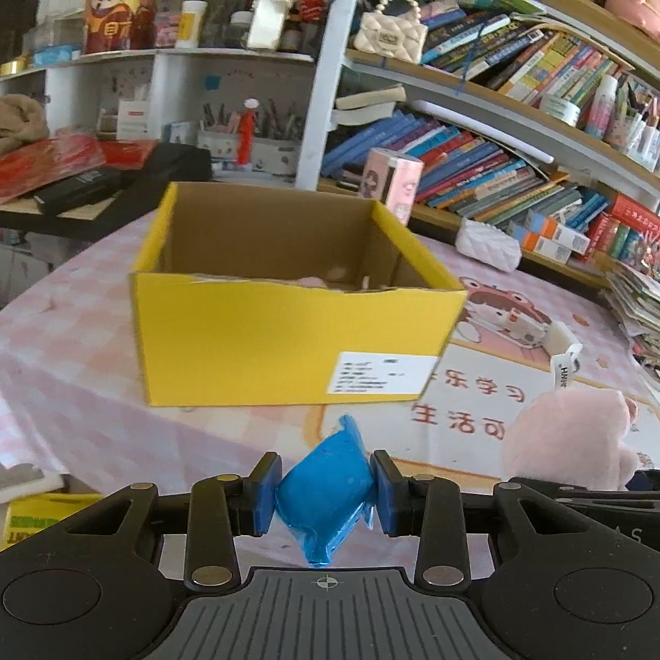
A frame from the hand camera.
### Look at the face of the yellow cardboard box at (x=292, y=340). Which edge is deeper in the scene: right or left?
right

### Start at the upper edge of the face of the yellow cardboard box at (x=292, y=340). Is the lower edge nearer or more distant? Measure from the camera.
more distant

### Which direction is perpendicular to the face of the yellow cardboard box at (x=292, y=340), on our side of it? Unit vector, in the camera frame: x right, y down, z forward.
[0.22, 0.61, -0.76]

